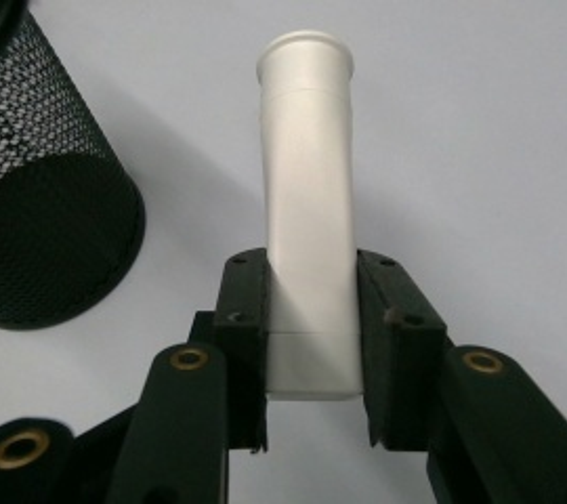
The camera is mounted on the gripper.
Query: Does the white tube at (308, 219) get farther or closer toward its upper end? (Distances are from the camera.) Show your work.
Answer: Ends: upper (306, 31); lower (309, 398)
Axis, lower to upper (right, down, forward): x=0.01, y=-0.93, z=0.36
Result: Farther.
